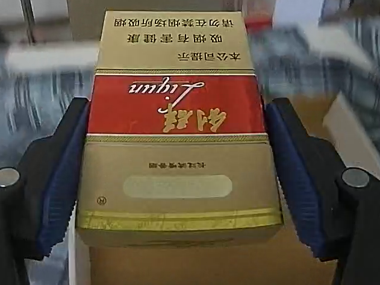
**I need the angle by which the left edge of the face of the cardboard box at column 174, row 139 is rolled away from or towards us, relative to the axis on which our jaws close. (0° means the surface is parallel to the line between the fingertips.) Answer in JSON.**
{"direction": "towards", "degrees": 1}

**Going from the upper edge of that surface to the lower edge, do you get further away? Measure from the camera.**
No.

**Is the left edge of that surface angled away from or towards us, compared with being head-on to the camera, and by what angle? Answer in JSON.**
{"direction": "towards", "degrees": 1}

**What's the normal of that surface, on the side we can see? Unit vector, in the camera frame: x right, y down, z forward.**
[0.05, -0.46, -0.89]

